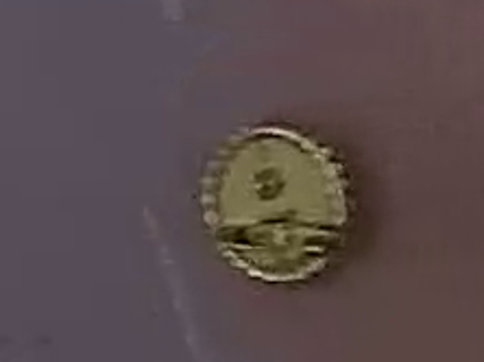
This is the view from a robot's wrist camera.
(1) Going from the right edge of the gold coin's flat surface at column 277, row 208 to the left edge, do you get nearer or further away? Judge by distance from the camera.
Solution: further away
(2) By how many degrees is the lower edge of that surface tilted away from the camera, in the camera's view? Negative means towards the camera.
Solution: -4
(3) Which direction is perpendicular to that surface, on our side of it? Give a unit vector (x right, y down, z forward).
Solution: [-0.49, -0.08, -0.87]
